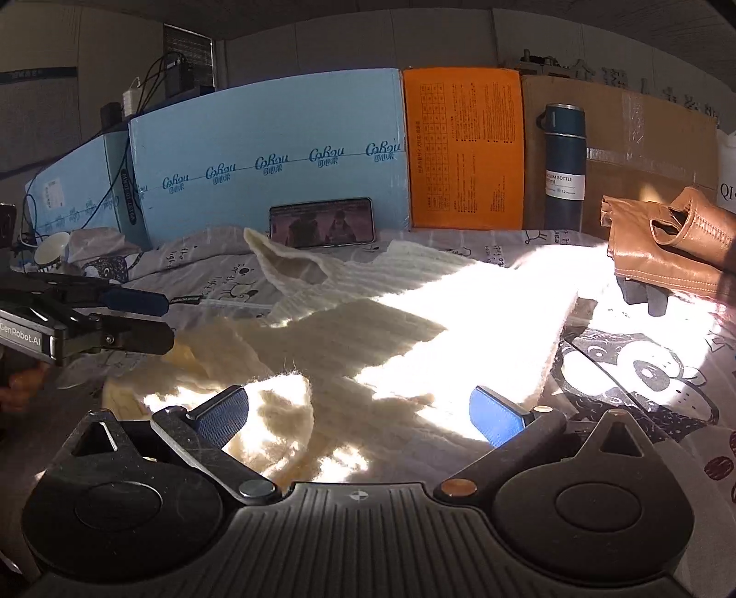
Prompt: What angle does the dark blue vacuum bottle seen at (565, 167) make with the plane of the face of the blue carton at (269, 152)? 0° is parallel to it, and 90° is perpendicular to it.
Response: 0°.

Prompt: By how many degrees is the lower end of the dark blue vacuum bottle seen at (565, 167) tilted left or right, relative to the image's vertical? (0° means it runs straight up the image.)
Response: 0°.

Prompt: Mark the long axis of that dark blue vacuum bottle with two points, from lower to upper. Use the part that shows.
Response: (563, 231) and (562, 104)

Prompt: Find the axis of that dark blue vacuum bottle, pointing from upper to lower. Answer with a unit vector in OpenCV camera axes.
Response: x=0.09, y=0.91, z=0.41

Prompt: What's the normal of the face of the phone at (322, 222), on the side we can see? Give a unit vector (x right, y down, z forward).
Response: x=0.01, y=-0.05, z=-1.00

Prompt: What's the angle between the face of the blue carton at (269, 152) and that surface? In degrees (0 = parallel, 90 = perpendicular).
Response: 27°.

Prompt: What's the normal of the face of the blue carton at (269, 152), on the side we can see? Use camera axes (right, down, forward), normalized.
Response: x=0.05, y=0.42, z=-0.91

